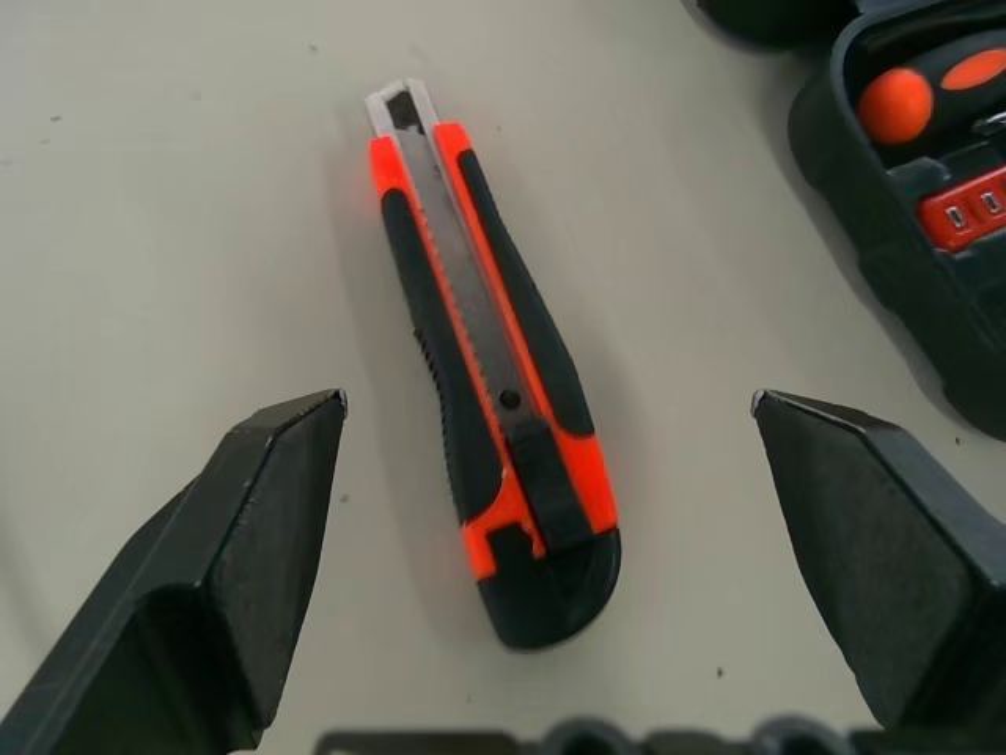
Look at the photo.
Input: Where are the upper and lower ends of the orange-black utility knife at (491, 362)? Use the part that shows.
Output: (404, 79) and (576, 636)
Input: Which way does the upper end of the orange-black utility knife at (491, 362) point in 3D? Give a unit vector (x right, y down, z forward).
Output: [-0.29, -0.92, 0.26]
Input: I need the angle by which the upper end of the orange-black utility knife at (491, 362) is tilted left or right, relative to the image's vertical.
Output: 17 deg left
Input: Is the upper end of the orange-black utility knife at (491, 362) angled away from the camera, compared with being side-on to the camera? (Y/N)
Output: Y
